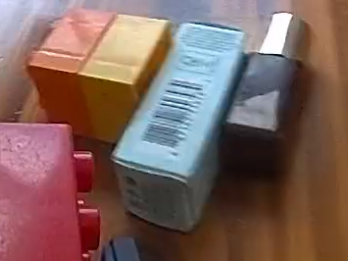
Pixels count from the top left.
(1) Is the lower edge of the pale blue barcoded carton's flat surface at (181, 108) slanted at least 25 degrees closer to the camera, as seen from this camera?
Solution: Yes.
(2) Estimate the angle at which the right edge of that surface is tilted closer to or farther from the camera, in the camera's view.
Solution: Closer to the camera by 4 degrees.
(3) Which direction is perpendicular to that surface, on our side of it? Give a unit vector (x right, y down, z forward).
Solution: (-0.06, -0.64, -0.76)
